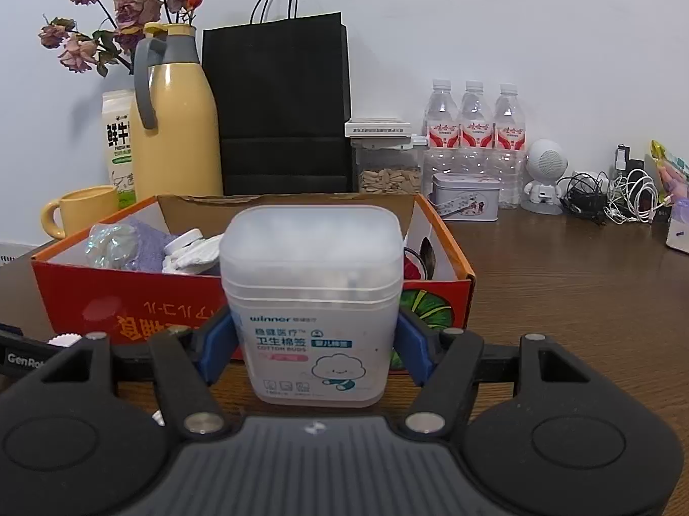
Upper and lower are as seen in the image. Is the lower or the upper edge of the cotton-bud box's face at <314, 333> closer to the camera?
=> The upper edge.
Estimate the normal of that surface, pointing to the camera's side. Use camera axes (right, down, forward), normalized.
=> x=0.00, y=0.54, z=-0.84
